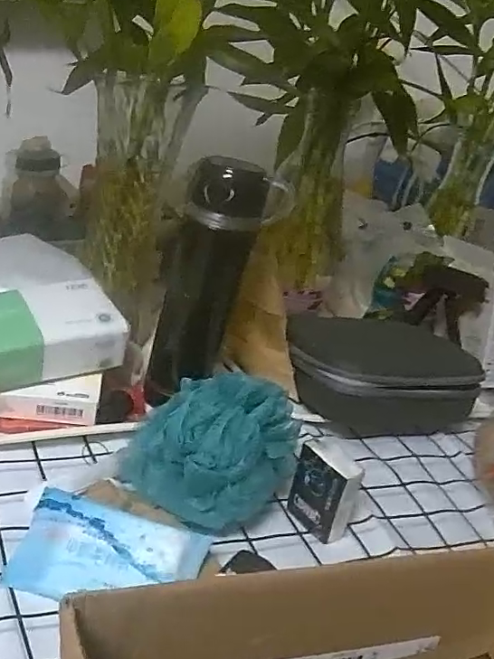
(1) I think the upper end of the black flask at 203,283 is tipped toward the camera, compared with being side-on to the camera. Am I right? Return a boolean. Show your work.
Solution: Ends: upper 237,159; lower 171,409
Axis, lower to upper (right, down, forward): x=0.27, y=-0.88, z=-0.39
Result: True
